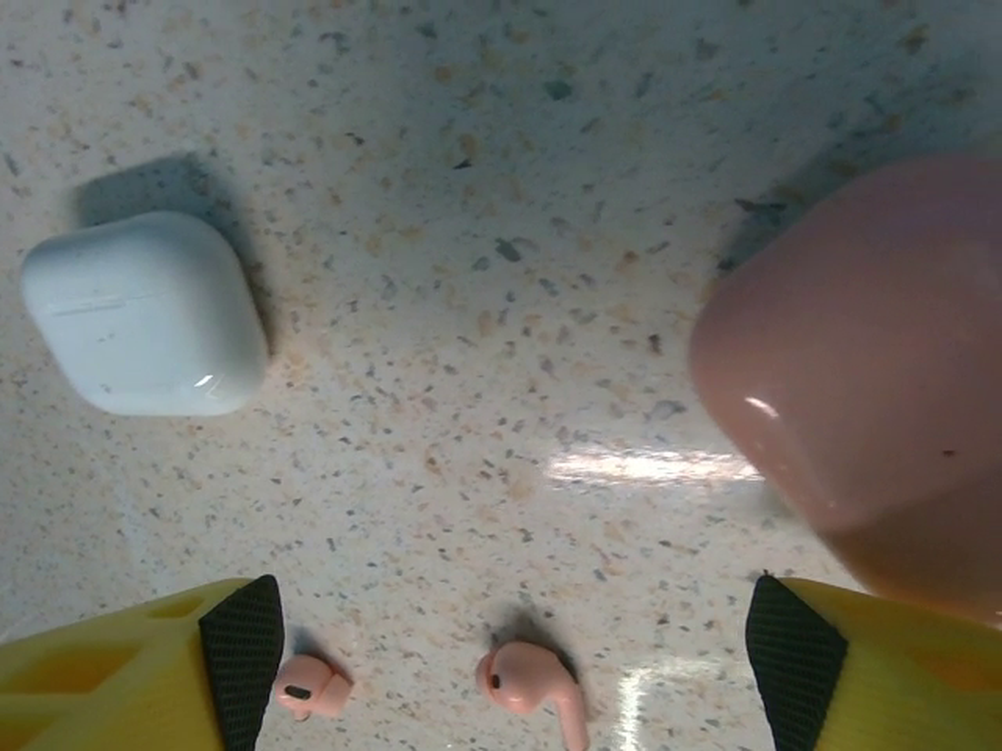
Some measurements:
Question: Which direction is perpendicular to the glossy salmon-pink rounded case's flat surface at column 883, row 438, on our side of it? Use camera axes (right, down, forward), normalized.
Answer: [-0.50, 0.40, -0.77]

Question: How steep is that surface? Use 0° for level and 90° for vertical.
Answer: 6 deg

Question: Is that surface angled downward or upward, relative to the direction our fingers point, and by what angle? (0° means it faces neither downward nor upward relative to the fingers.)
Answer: down by 1 deg

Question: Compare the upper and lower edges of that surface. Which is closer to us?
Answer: upper

